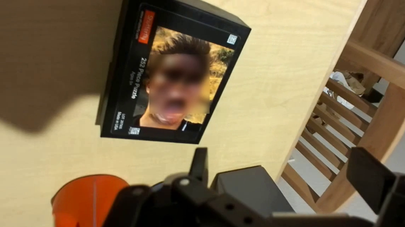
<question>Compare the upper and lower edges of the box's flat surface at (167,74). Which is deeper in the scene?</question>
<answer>The lower edge.</answer>
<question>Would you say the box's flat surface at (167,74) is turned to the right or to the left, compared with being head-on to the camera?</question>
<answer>To the right.</answer>
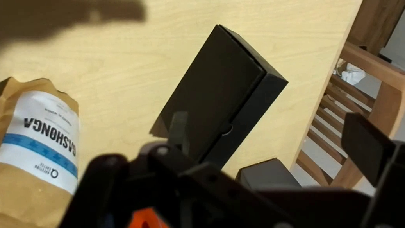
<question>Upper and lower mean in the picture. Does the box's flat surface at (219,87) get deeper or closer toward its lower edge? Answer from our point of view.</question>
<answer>Closer.</answer>
